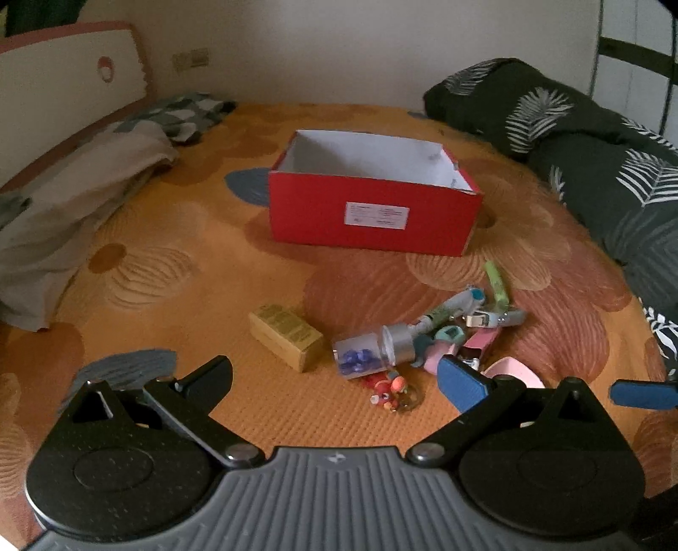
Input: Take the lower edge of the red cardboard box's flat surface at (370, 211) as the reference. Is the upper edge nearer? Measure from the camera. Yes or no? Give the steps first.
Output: Normal (right, down, forward): [-0.03, 0.68, -0.73]
Result: yes
